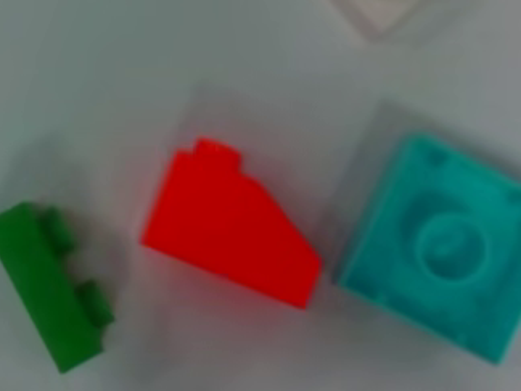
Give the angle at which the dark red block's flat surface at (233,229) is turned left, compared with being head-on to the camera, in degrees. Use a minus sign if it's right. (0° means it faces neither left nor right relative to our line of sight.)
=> -6
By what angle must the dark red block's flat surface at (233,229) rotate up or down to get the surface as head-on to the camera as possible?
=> Turn it 3 degrees up
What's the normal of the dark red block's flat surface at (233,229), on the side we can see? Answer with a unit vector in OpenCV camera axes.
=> [0.13, 0.02, -0.99]
